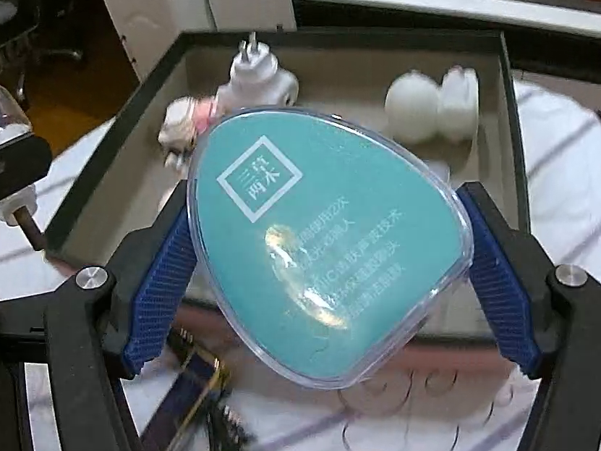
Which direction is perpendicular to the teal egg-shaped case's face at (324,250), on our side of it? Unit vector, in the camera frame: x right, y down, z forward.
x=-0.21, y=-0.37, z=-0.91
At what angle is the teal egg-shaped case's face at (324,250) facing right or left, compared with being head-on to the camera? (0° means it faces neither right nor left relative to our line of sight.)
left by 10°
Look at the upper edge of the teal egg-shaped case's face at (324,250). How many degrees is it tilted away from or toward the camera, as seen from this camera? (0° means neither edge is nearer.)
away by 18°
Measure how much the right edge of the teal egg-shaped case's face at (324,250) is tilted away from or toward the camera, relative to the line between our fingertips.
toward by 9°
